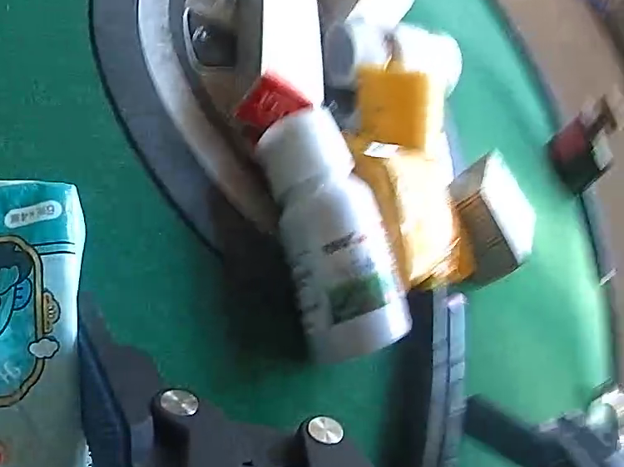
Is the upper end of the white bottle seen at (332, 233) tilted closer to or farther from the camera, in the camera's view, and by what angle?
Farther by 12°.
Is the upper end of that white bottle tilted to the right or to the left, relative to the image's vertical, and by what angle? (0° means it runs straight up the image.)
Left by 15°.
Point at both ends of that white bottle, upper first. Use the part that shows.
(293, 113) and (358, 356)
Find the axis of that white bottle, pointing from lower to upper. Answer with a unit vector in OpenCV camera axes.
(-0.29, -0.93, 0.22)
